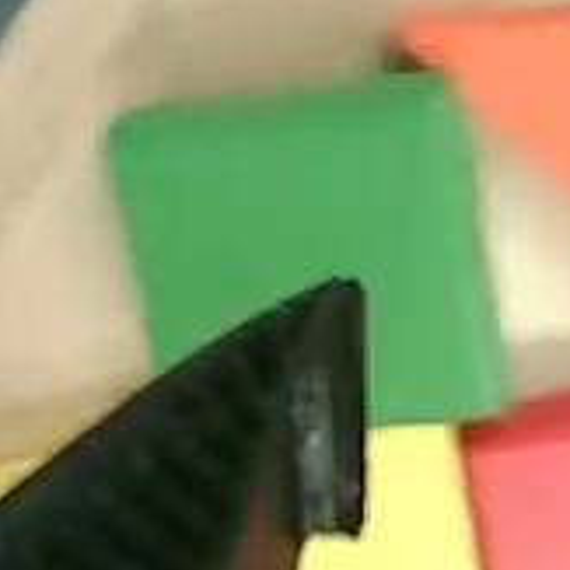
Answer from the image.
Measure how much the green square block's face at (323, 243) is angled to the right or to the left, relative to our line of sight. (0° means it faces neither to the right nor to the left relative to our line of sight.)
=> left by 7 deg
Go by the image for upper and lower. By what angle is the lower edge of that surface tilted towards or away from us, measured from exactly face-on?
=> away by 18 deg
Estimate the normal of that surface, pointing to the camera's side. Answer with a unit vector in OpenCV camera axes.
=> (-0.14, 0.33, -0.93)
